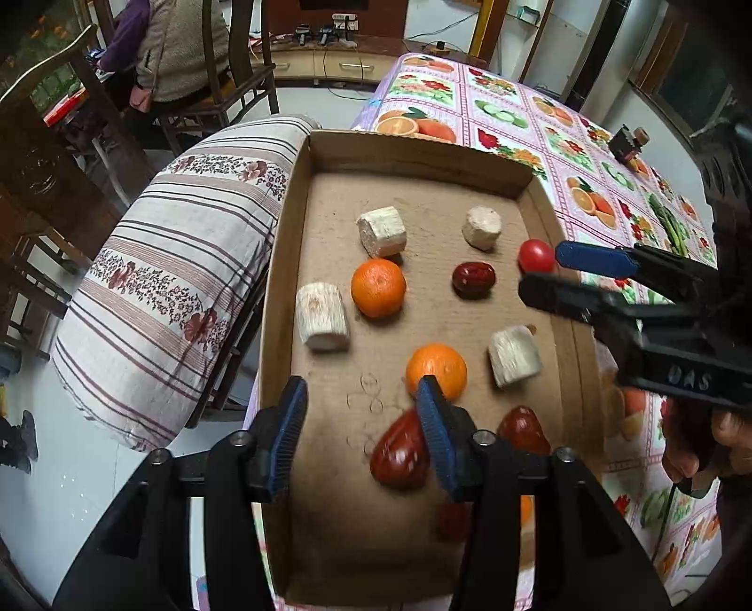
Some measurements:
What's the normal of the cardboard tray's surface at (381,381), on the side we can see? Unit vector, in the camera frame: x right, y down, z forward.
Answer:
(0.16, -0.36, -0.92)
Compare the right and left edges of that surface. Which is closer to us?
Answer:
Left
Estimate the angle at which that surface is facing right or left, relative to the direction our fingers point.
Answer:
Right by 7°
